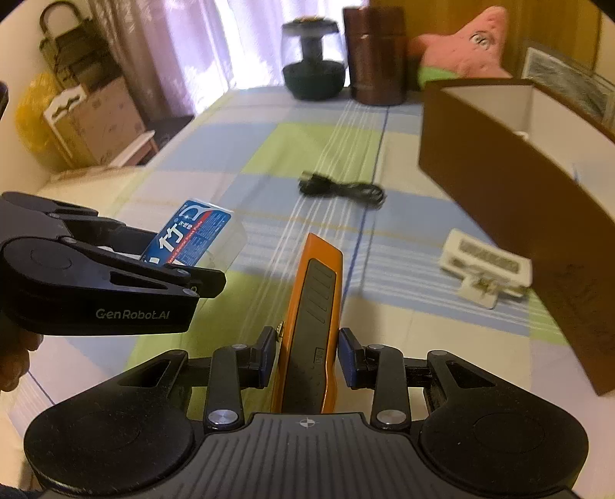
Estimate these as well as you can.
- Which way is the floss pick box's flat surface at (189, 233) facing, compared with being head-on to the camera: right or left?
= Left
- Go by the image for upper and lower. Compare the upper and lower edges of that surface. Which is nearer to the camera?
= Lower
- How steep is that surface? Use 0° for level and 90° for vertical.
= 5 deg
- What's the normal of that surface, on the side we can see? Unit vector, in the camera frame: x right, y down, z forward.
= [-0.12, -0.55, -0.83]
